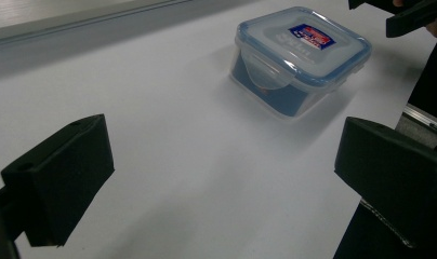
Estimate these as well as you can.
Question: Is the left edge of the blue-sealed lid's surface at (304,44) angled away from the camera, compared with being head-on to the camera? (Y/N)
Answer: N

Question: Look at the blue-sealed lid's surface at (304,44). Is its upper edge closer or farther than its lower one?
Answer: farther

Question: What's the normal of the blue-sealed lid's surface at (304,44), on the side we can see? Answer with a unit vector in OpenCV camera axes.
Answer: (0.21, -0.62, -0.76)

